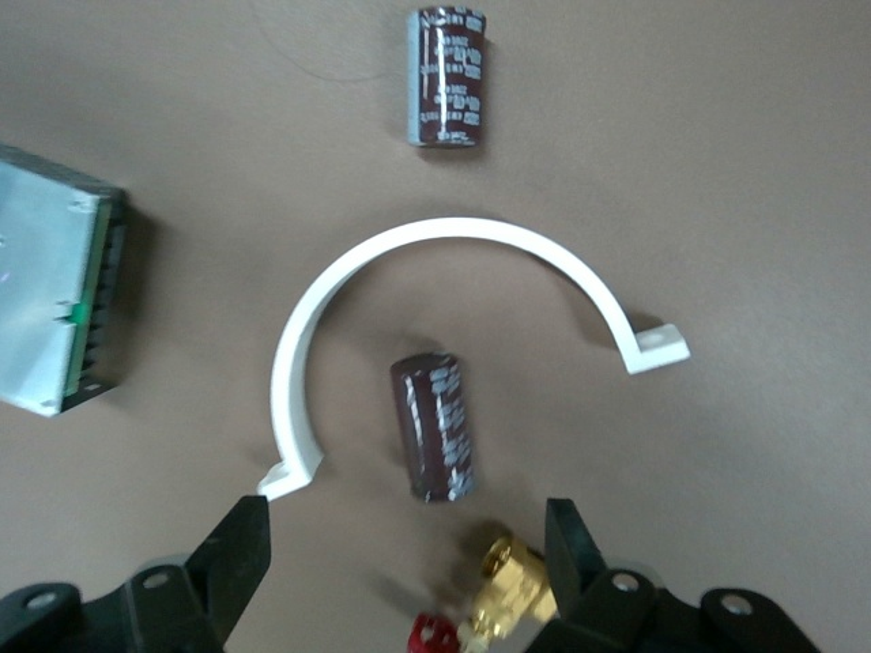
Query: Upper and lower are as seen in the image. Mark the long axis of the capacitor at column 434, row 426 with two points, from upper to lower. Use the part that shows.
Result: column 421, row 353 and column 448, row 501
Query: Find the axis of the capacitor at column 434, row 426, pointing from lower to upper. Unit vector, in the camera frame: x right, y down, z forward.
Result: (-0.17, -0.97, -0.18)
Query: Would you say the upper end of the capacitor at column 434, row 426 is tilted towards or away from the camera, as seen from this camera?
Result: Towards.
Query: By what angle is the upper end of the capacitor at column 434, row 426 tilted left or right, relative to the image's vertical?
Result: 10 degrees left.
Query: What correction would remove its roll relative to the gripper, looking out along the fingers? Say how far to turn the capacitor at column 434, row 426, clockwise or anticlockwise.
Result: Turn it 9 degrees clockwise.
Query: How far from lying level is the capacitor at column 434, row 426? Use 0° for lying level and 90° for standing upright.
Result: 2 degrees.
